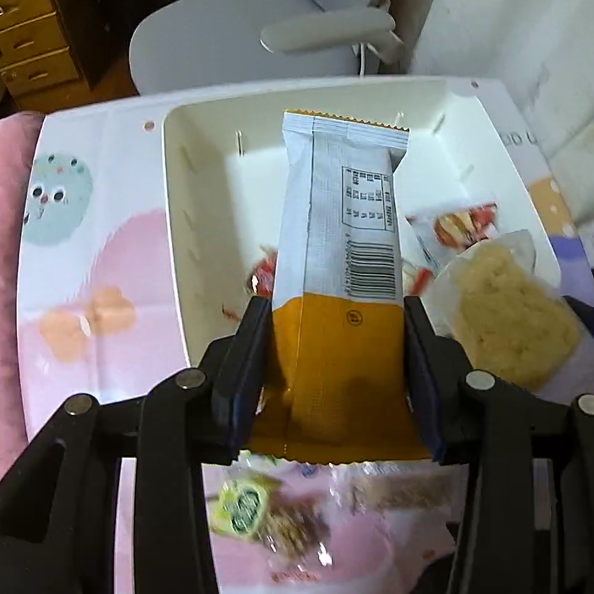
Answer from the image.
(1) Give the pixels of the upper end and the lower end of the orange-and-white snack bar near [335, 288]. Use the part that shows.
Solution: [341, 109] and [328, 465]
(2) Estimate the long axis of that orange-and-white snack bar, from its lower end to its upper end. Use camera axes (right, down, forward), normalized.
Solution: x=0.08, y=-0.92, z=0.37
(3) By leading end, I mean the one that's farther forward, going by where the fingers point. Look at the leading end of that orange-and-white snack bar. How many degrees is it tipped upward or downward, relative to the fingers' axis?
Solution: 40° upward
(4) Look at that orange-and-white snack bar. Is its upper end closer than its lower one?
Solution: no
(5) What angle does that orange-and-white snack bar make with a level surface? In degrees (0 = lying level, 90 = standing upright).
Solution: 10°
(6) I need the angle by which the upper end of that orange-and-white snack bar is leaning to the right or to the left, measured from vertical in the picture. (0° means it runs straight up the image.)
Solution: 2° to the right
